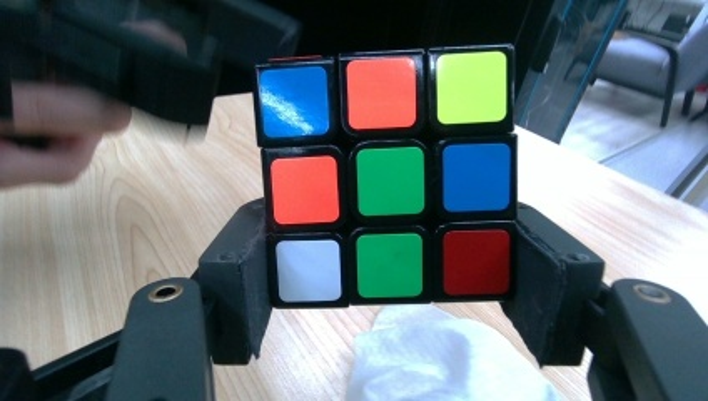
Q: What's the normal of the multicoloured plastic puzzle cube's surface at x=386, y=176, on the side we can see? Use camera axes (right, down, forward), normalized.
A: [-0.01, 0.13, -0.99]
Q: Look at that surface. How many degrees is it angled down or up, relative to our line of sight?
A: 4° down
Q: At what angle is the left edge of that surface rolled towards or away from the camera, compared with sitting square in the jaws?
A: 1° away
